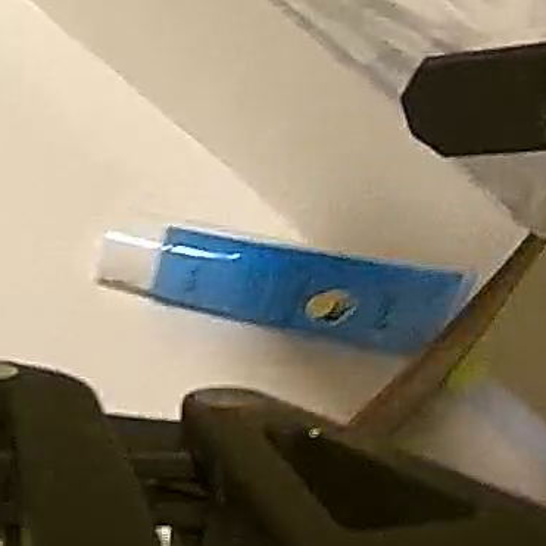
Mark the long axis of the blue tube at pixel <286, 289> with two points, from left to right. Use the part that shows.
<99, 247> and <471, 327>
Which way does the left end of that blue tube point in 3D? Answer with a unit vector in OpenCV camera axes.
(-0.97, -0.22, -0.13)
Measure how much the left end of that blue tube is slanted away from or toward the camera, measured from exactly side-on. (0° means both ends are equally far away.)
toward by 9 degrees
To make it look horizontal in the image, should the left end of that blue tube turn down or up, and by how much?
turn it down by 12 degrees
